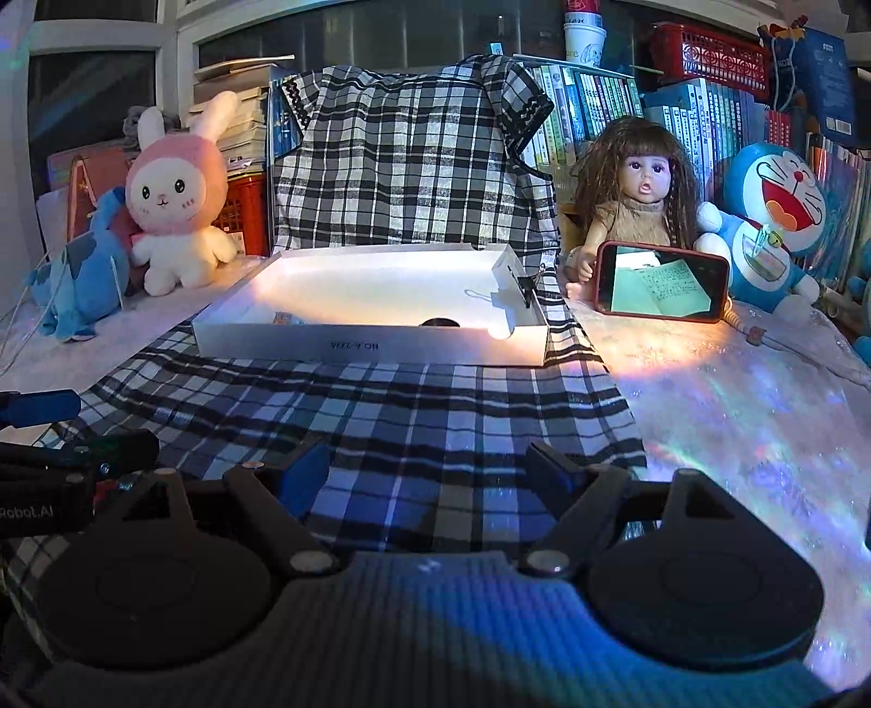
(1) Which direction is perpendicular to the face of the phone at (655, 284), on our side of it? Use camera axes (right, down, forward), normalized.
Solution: [-0.15, 0.34, -0.93]
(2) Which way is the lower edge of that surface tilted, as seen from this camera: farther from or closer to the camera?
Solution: Farther from the camera
